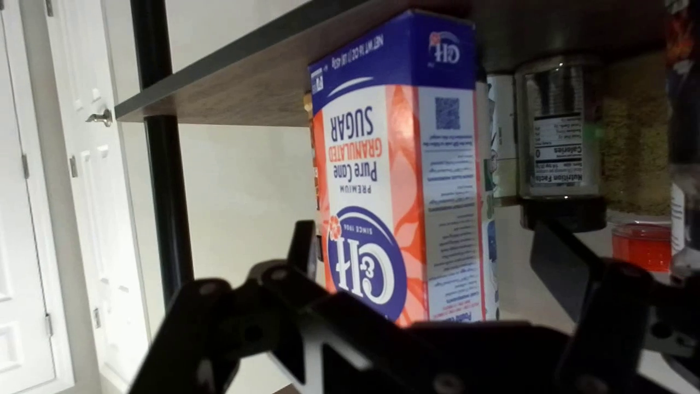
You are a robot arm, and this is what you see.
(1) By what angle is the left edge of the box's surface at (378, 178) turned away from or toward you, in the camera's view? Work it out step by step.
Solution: Normal (right, down, forward): [-0.83, 0.08, -0.55]
Result: Away by 53 degrees
